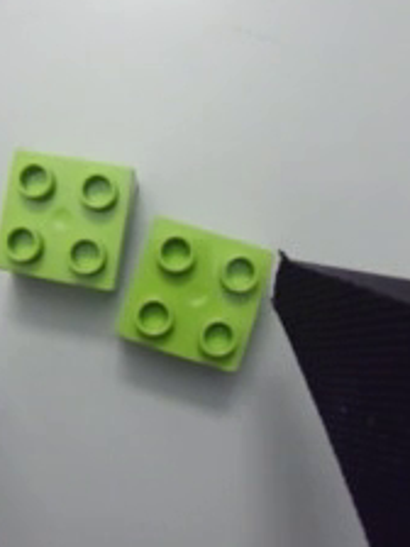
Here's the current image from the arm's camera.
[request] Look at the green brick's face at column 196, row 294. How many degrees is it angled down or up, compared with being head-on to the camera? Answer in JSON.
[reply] {"direction": "down", "degrees": 2}
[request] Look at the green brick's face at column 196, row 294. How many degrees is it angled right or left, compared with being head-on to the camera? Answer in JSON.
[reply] {"direction": "right", "degrees": 5}
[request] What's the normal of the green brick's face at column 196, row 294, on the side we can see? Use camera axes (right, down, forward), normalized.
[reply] [0.10, -0.01, -0.99]
